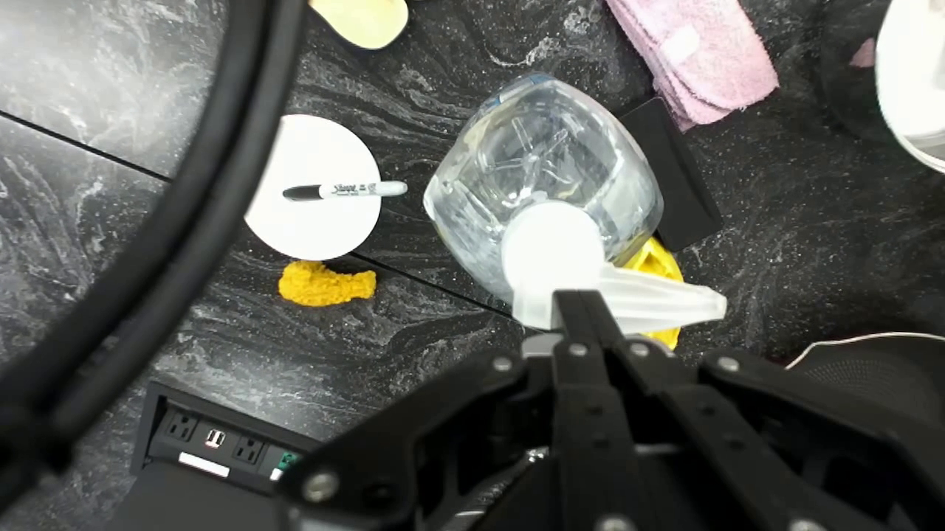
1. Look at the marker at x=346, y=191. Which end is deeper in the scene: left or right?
left
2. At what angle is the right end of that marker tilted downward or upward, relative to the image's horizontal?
up by 3 degrees
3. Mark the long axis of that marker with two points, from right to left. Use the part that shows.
x=407, y=187 and x=283, y=194
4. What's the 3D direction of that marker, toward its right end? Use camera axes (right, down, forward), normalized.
x=0.81, y=0.04, z=-0.58
